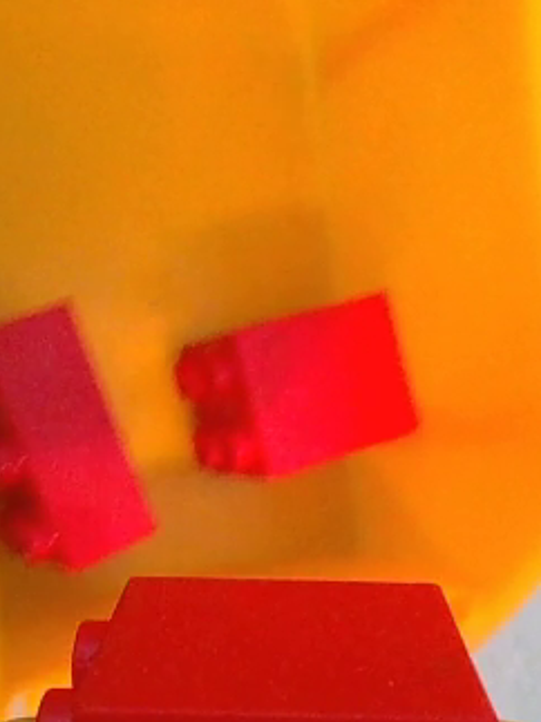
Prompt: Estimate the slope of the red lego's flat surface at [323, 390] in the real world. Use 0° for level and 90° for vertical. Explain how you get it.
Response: Normal (right, down, forward): x=0.44, y=-0.11, z=-0.89
Up: x=0.42, y=-0.08, z=-0.91
Result: 3 deg

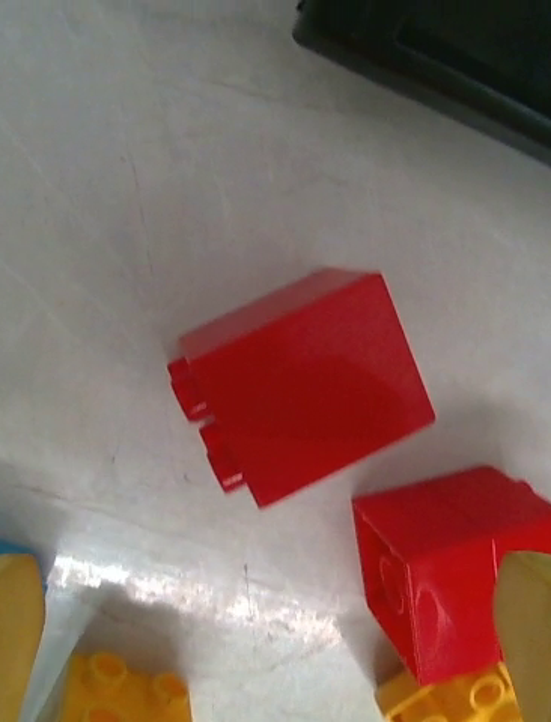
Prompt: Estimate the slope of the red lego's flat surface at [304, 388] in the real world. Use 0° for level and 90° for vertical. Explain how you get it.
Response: Normal (right, down, forward): x=0.21, y=0.20, z=-0.96
Up: x=0.22, y=0.18, z=-0.96
Result: 1 deg

